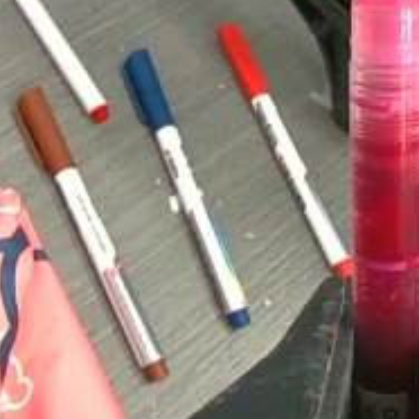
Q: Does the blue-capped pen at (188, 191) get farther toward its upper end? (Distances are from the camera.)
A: yes
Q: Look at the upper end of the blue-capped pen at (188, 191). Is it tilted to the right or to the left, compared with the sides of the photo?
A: to the left
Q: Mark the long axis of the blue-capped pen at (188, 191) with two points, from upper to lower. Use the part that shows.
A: (130, 52) and (244, 326)
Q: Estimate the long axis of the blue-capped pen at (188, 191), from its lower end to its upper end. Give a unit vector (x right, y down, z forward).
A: x=-0.37, y=-0.90, z=0.24
